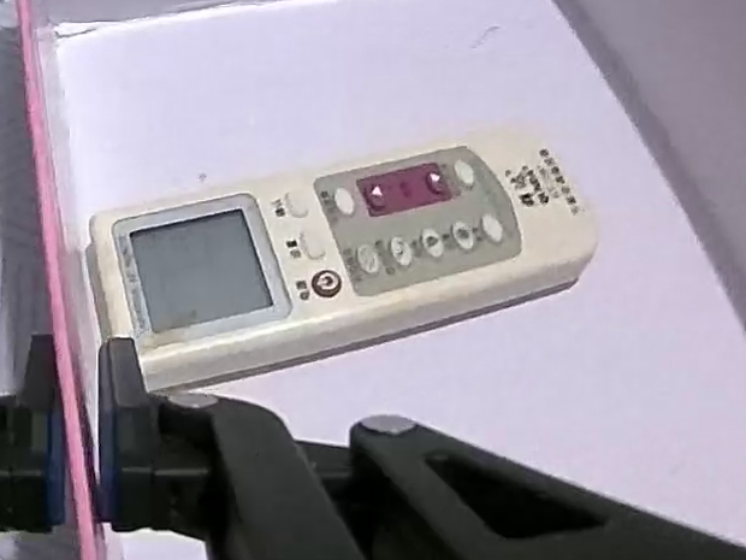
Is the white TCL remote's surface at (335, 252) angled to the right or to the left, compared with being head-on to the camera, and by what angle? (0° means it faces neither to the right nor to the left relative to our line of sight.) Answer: To the right by 8°
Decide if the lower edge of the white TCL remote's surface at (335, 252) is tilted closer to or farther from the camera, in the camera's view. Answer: Closer to the camera
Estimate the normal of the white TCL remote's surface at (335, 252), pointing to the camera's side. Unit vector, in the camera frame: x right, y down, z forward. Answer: [0.16, -0.49, -0.86]
